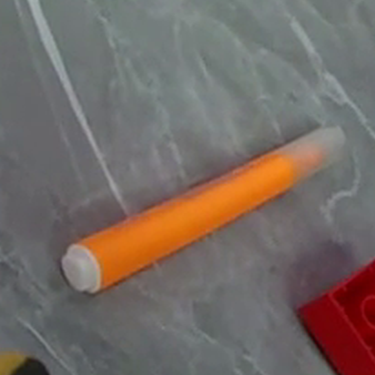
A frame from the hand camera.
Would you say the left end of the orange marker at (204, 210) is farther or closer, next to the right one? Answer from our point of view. closer
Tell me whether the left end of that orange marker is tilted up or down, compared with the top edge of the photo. down
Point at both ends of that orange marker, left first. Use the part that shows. (66, 279) and (345, 137)
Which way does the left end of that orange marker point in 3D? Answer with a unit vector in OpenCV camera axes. (-0.71, 0.34, -0.62)
